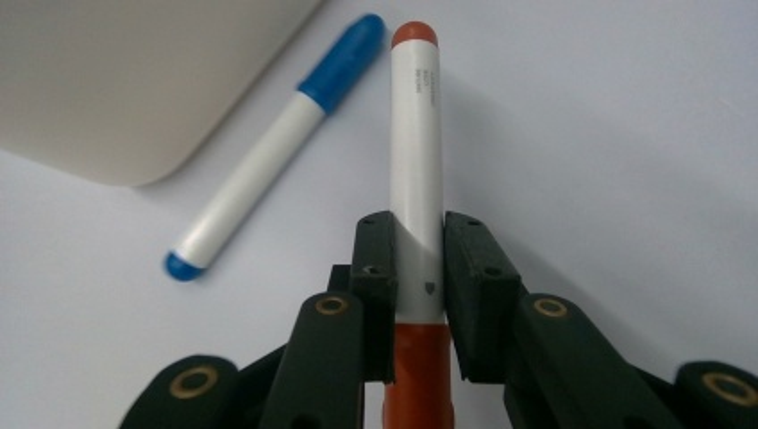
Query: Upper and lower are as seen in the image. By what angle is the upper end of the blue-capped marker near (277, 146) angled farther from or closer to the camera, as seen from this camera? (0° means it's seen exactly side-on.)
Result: farther by 5 degrees
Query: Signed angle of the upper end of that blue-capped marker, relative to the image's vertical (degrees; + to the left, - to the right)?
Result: -38
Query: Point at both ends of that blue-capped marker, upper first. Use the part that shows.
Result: (378, 17) and (174, 278)
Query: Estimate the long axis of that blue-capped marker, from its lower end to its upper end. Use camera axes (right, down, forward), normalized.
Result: x=0.59, y=-0.80, z=0.09
